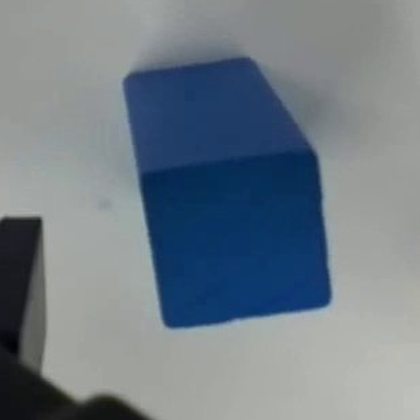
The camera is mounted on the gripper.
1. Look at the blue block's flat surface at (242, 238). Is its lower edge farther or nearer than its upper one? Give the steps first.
Normal (right, down, forward): x=0.09, y=0.39, z=-0.92
Result: farther
